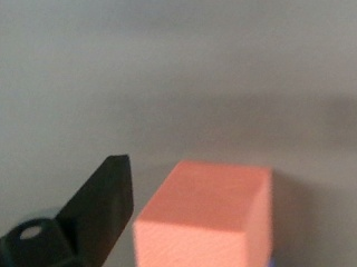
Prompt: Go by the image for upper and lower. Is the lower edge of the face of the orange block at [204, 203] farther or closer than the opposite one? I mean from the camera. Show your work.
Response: Normal (right, down, forward): (-0.07, -0.92, -0.39)
Result: closer

